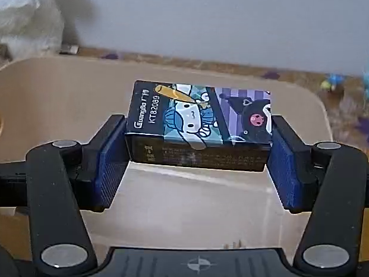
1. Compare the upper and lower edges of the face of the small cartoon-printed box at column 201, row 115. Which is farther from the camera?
Upper.
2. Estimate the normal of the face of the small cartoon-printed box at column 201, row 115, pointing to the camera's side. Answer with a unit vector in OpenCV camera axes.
(0.03, -0.63, -0.78)
